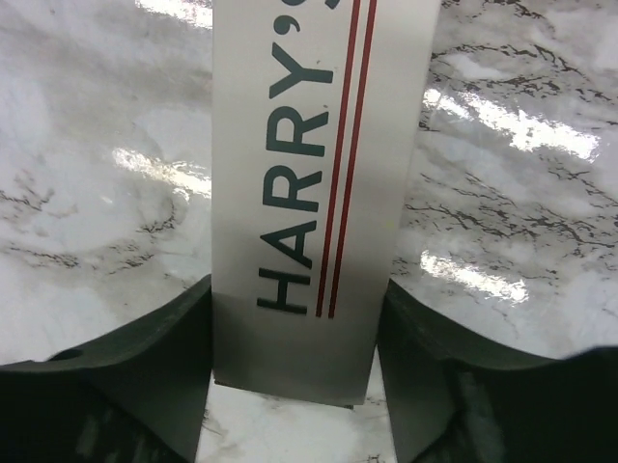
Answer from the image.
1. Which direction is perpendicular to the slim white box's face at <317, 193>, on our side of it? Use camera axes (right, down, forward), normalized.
x=-0.10, y=0.31, z=-0.94
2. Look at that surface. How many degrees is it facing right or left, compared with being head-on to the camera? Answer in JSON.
{"direction": "left", "degrees": 5}
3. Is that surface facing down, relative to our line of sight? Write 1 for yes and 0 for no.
1
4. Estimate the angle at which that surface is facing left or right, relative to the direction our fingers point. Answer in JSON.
{"direction": "left", "degrees": 6}
